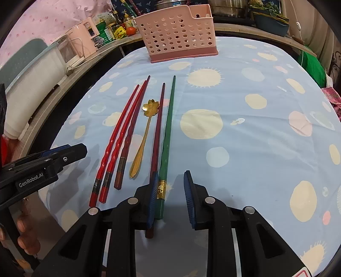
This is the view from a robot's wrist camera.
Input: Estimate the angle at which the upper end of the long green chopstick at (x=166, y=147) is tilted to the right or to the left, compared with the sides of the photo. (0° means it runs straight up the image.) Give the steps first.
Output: Ends: upper (x=174, y=75); lower (x=158, y=219)
Result: To the right by 6°.
